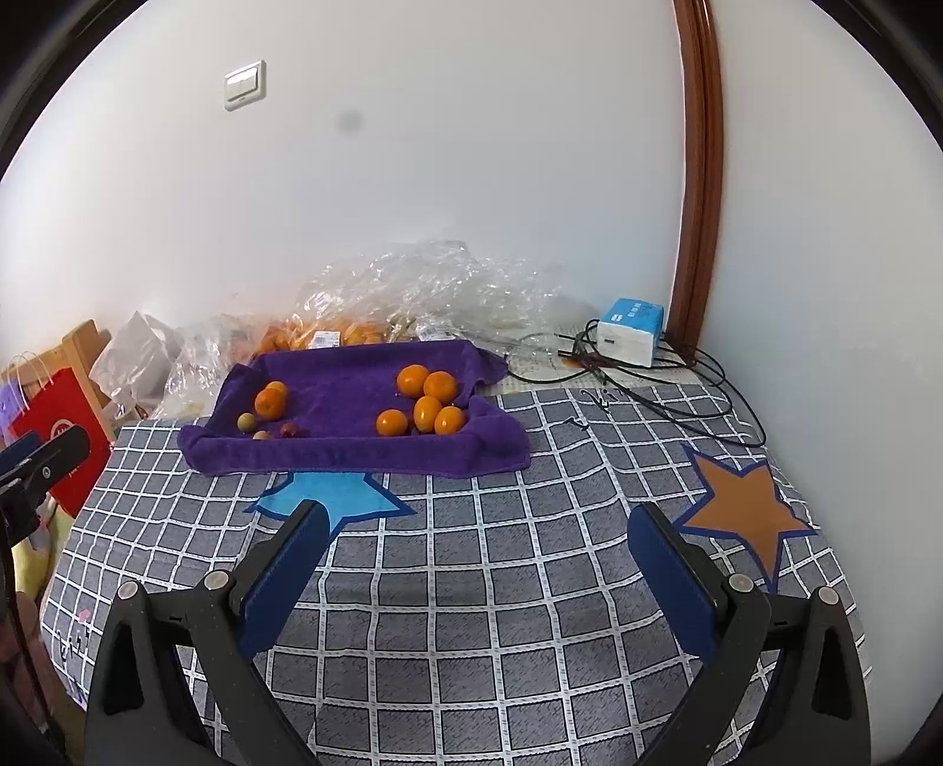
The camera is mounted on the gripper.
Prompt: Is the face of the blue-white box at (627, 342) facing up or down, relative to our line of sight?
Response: down

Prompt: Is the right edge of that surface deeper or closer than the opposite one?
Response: closer

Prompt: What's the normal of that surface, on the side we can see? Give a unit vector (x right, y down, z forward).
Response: (-0.55, 0.42, -0.72)

